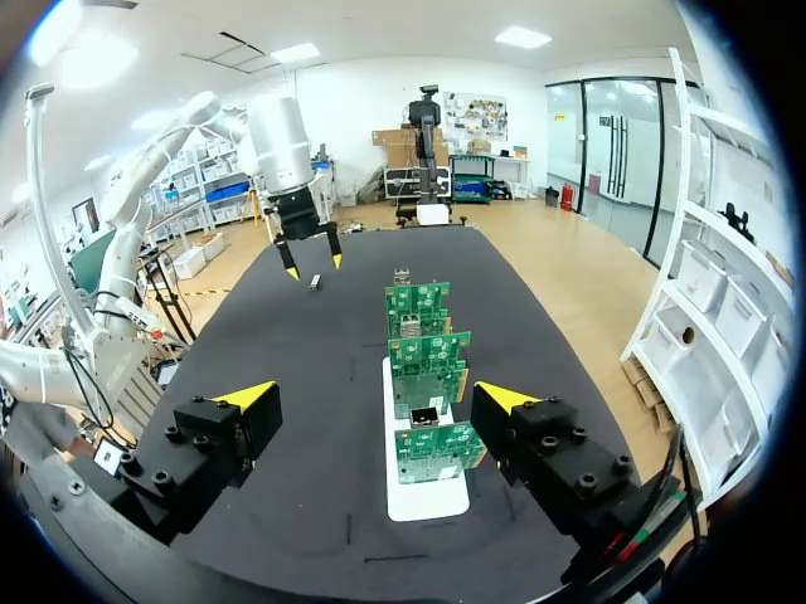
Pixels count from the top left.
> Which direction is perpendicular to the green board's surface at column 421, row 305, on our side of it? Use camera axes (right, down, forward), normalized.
[0.09, 0.56, -0.82]
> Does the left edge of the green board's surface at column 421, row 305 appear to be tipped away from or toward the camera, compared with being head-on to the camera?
toward
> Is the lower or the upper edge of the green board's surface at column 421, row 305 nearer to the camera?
upper
